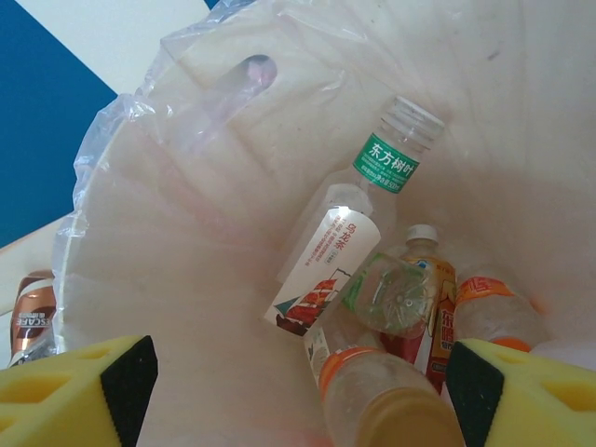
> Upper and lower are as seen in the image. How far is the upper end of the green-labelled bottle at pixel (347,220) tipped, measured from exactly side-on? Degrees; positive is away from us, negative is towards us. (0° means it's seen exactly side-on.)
-8
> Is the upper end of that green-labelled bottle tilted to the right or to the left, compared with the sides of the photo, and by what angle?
to the right by 32°
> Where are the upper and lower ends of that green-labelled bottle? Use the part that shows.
(418,106) and (279,327)
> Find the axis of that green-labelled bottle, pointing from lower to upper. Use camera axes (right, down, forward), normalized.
x=0.51, y=-0.84, z=-0.20
